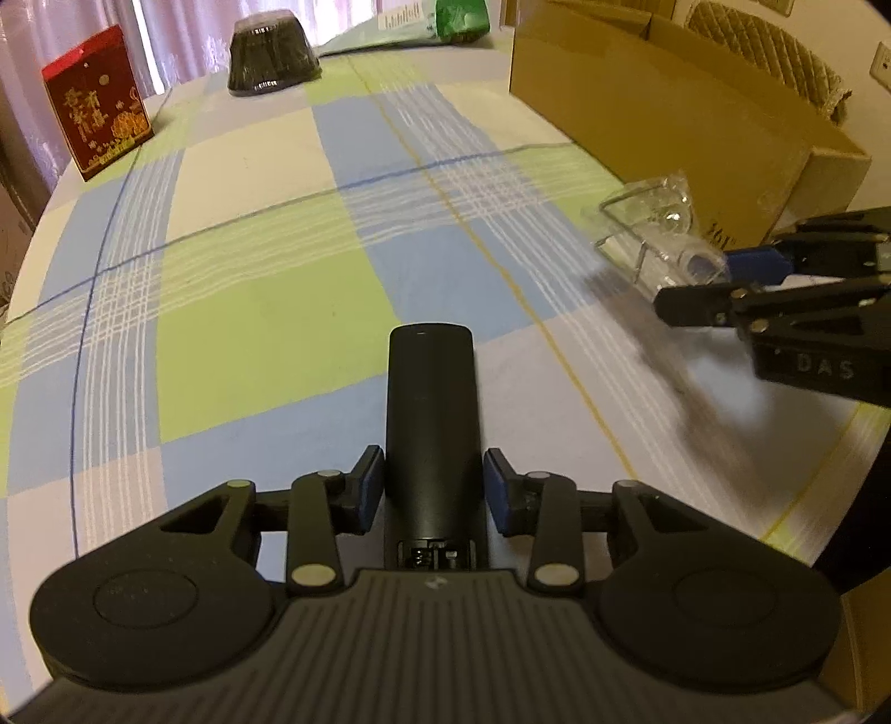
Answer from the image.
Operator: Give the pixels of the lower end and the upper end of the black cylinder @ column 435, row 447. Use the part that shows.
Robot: column 439, row 570 and column 431, row 323
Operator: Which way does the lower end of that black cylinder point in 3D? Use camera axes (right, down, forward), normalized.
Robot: x=0.04, y=0.84, z=-0.54
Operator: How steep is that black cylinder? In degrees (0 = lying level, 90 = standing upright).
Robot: 2 degrees
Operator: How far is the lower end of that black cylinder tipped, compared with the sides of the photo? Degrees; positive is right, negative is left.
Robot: 2
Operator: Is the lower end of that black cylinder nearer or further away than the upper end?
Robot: nearer
